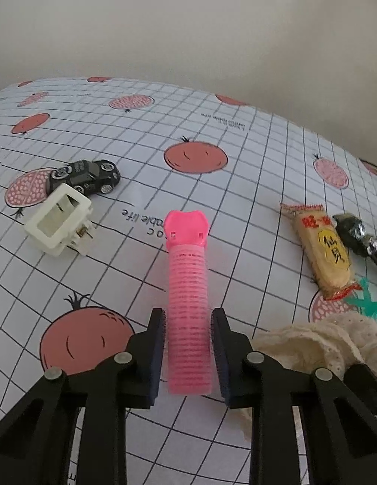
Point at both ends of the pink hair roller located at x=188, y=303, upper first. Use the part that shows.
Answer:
x=185, y=210 and x=191, y=395
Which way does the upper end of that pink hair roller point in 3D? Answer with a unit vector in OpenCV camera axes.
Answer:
[-0.03, -0.89, 0.45]
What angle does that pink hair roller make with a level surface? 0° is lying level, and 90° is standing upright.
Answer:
5 degrees
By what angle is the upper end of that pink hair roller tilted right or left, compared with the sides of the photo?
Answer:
2 degrees left
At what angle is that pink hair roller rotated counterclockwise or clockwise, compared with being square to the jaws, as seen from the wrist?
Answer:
2 degrees counterclockwise
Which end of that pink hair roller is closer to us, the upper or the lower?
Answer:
lower
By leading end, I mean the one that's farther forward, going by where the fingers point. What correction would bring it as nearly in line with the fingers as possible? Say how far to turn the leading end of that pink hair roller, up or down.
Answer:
turn it 51 degrees down
